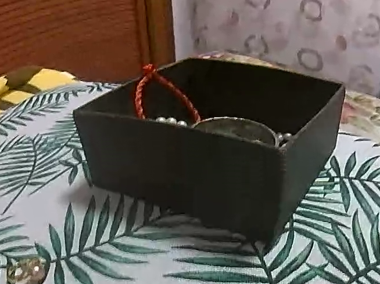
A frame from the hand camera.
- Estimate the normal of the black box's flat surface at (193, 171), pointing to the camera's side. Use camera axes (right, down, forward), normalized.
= [-0.53, 0.43, -0.73]
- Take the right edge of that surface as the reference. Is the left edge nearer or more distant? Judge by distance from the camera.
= More distant.
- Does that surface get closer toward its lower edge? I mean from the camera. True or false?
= False.
